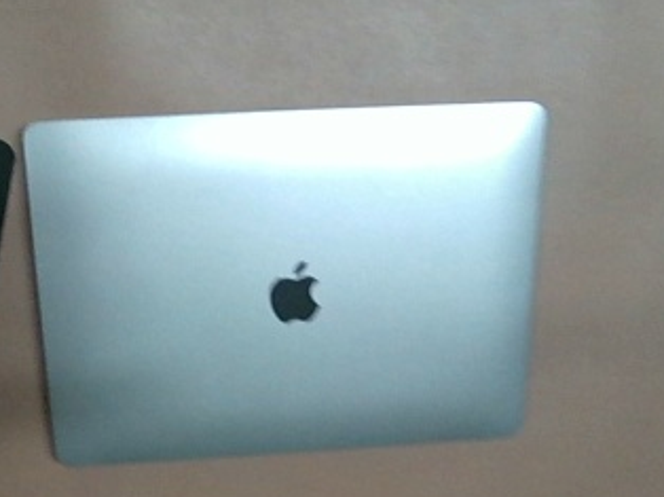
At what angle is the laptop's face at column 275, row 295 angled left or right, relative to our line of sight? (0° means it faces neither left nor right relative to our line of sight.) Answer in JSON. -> {"direction": "right", "degrees": 10}
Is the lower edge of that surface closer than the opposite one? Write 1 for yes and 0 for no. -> 0
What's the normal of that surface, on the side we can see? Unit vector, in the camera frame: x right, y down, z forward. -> x=0.24, y=0.16, z=-0.96
